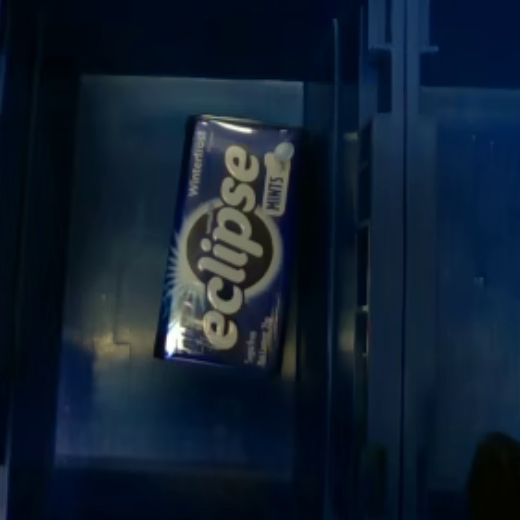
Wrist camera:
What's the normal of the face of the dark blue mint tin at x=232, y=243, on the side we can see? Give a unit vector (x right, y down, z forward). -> x=0.07, y=-0.08, z=-0.99
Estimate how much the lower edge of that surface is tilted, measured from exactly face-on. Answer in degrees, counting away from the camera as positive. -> -6
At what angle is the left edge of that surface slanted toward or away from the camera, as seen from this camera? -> Toward the camera by 1 degree.
